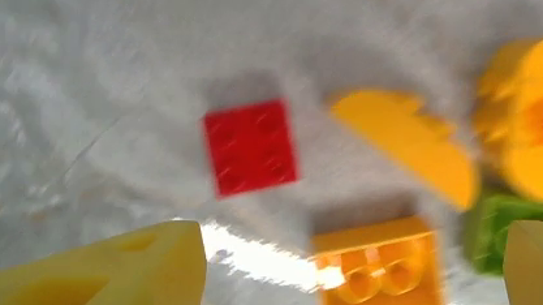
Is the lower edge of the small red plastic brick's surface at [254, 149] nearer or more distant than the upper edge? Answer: more distant
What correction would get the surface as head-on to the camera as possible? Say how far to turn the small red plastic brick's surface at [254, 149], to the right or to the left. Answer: 0 degrees
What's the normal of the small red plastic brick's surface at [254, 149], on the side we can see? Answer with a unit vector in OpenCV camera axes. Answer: x=0.03, y=0.15, z=-0.99
